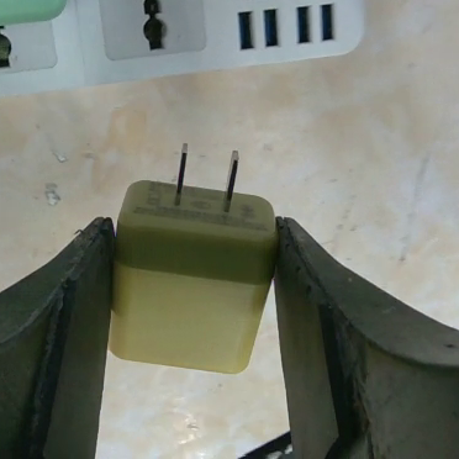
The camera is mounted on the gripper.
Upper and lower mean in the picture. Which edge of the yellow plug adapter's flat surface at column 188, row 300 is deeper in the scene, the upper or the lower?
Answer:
The lower edge
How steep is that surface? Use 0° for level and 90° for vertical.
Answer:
18°
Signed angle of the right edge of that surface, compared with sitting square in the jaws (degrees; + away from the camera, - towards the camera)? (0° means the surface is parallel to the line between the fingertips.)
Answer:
-1
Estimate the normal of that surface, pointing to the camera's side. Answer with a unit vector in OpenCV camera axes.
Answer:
x=0.04, y=0.48, z=-0.88
